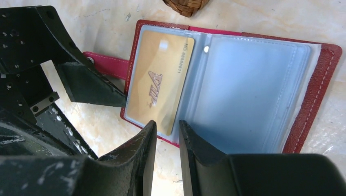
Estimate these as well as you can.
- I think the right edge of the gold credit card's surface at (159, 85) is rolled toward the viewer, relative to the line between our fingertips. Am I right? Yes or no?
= Yes.
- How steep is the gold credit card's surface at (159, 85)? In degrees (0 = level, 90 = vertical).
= 1°.
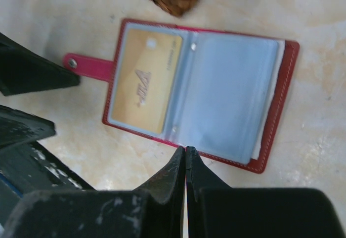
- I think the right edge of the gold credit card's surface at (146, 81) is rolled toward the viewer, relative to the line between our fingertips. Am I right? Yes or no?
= Yes.
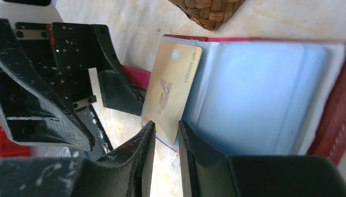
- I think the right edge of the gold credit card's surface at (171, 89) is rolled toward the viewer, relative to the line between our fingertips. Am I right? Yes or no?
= Yes.
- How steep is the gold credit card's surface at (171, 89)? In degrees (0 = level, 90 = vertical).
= 3°.
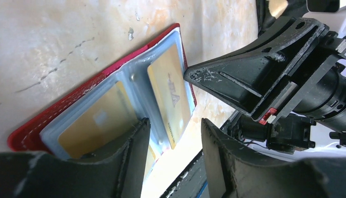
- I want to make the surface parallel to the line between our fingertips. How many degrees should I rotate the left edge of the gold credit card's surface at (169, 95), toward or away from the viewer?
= Turn it 61° away from the viewer.
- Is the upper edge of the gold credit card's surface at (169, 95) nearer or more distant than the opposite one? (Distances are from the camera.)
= Nearer.
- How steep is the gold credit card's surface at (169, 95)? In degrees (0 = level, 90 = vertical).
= 3°.
